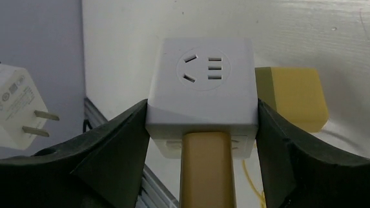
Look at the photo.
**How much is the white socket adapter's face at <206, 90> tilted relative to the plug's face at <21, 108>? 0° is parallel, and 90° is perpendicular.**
88°

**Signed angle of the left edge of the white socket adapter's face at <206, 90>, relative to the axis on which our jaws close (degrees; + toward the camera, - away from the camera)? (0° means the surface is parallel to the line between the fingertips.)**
2

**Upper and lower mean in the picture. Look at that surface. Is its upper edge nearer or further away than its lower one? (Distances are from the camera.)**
Further away

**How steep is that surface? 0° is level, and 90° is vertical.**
63°

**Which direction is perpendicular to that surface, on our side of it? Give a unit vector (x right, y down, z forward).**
x=-0.07, y=-0.47, z=-0.88

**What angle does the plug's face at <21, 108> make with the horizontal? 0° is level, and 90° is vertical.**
42°

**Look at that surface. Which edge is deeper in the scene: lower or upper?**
The lower edge

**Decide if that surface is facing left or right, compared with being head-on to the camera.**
Right

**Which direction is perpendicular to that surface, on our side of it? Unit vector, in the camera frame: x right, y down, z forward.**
x=0.98, y=0.14, z=-0.11

